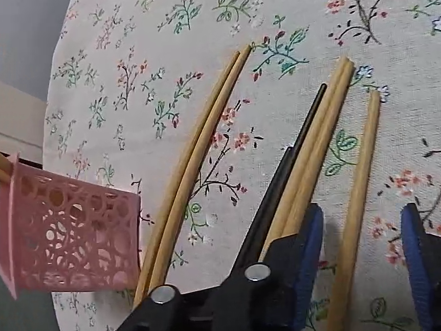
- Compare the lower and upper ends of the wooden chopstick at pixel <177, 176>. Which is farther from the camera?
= lower
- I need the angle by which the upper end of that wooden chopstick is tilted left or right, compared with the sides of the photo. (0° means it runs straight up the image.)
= 22 degrees right
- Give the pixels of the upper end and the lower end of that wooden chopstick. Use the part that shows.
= <237, 51> and <136, 307>
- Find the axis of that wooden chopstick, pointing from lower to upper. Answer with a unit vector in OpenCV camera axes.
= [0.42, -0.90, -0.15]
